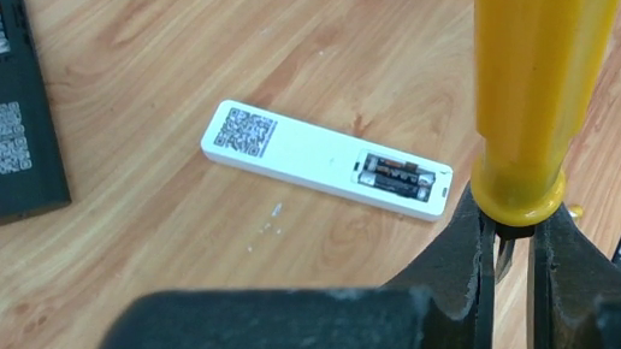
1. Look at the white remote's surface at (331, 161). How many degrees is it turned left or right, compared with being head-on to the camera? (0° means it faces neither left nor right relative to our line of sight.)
Right by 2°.
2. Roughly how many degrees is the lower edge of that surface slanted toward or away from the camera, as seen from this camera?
Toward by 18°.
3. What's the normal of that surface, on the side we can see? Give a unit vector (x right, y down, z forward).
x=-0.01, y=-0.29, z=-0.96
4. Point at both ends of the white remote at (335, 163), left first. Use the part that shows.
(208, 123) and (448, 198)
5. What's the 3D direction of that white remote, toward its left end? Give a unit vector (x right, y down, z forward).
x=-0.94, y=-0.32, z=0.10
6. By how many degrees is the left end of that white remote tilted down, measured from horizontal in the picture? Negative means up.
-17
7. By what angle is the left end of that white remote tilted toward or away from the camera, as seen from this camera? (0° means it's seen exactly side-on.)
Away by 4°.
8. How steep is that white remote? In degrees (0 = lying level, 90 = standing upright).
2°.
